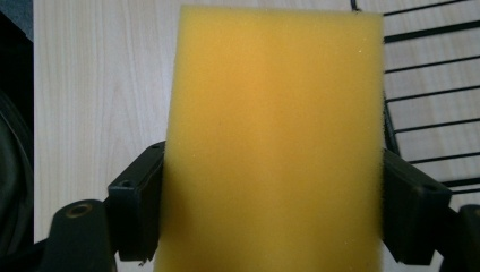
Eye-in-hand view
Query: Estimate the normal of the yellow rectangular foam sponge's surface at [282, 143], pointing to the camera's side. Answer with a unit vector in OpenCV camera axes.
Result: x=-0.03, y=-0.08, z=-1.00
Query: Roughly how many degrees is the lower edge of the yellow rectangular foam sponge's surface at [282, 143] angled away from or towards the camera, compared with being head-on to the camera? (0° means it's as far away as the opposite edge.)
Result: 3 deg towards
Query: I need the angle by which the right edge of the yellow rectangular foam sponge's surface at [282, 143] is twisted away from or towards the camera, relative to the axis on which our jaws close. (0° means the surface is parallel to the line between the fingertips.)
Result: 2 deg towards
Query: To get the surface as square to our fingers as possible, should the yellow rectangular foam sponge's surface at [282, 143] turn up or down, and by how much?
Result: turn it 22 deg down
